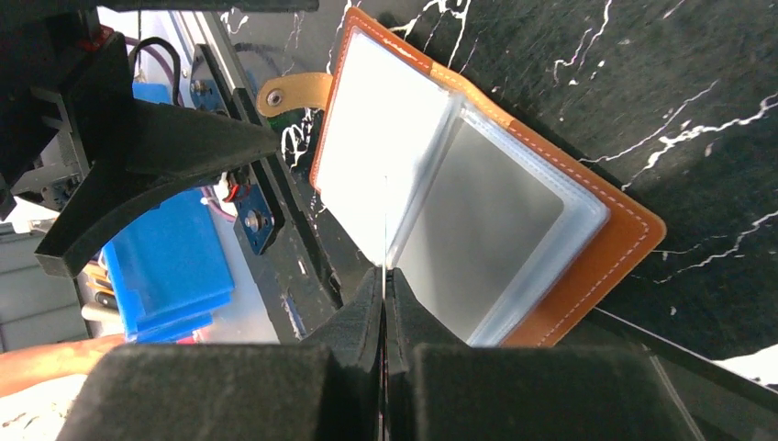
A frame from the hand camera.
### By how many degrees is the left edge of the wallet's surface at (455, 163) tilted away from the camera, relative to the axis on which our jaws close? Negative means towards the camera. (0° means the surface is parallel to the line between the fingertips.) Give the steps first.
Normal (right, down, forward): x=-0.72, y=0.28, z=-0.64
Line between the fingertips: x=1.00, y=-0.01, z=0.01
Result: 47

